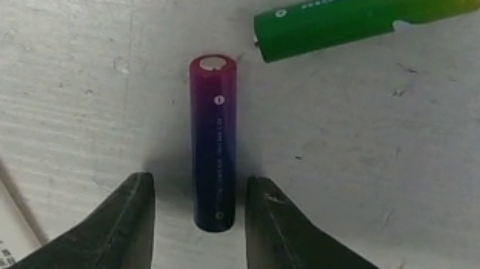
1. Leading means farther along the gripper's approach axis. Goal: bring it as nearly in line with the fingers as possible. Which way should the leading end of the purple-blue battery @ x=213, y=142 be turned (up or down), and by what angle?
Turn it 70° down
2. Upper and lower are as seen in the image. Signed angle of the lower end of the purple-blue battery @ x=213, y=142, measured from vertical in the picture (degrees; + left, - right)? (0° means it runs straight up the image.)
-1
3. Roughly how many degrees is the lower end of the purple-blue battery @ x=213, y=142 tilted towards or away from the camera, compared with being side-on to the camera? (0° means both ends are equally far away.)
33° away from the camera
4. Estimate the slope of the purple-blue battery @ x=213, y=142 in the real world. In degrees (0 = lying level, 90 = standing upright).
0°
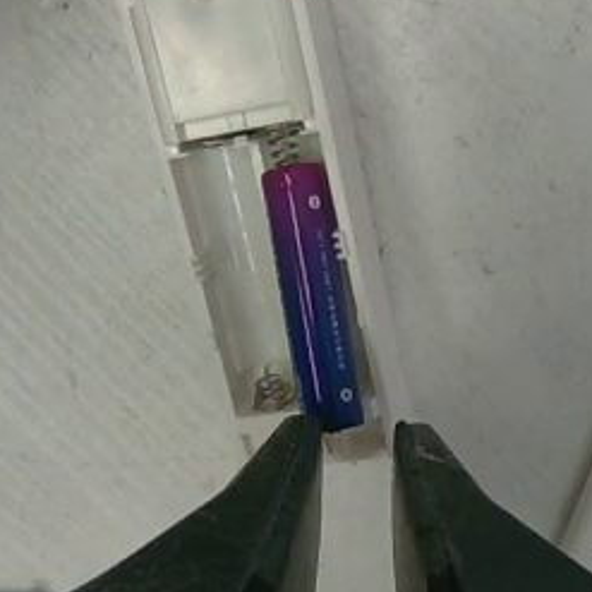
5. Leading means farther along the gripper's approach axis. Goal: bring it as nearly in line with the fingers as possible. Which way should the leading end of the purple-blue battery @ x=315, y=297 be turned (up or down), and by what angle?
Turn it 47° down
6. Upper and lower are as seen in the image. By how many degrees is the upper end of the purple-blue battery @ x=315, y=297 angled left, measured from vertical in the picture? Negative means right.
9
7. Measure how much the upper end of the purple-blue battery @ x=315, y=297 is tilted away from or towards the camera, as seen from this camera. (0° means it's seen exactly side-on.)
4° towards the camera
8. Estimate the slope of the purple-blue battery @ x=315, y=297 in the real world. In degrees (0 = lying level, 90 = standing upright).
12°
